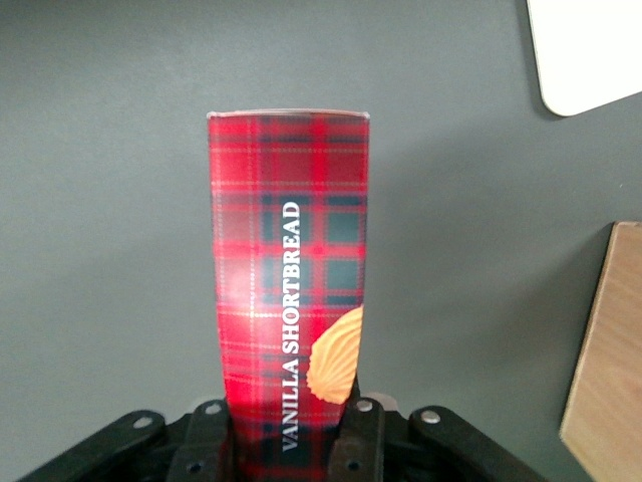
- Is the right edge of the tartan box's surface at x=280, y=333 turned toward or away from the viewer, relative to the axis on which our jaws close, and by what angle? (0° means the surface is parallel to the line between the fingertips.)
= 4 degrees toward the viewer
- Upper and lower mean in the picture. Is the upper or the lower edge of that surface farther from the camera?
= the lower edge
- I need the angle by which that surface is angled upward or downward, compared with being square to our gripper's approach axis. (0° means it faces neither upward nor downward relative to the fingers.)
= 1 degree downward
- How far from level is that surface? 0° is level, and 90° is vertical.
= 10 degrees
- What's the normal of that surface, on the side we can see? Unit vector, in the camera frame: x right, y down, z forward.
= [-0.06, 0.17, -0.98]
